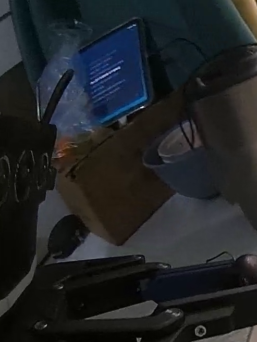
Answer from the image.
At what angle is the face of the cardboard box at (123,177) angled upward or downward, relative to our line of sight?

1° down

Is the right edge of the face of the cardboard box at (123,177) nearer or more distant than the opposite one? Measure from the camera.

more distant

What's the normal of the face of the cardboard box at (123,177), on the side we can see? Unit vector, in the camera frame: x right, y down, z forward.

[0.41, 0.01, -0.91]

